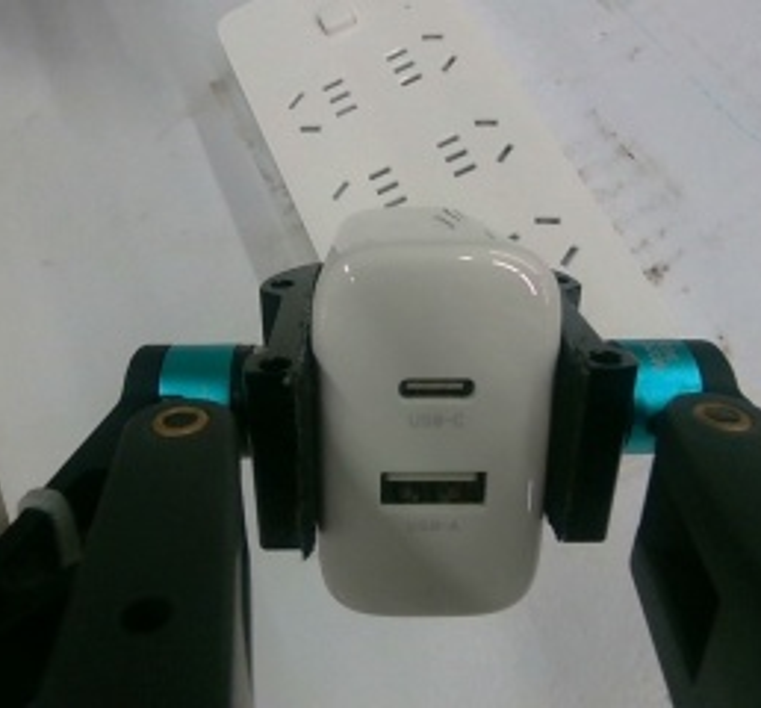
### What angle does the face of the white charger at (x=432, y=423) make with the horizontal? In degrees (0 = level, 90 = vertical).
35°

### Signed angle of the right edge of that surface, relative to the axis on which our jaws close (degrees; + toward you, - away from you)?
1

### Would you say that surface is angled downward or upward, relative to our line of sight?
Downward

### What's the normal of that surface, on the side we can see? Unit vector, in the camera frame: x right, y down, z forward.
(0.01, 0.28, -0.96)

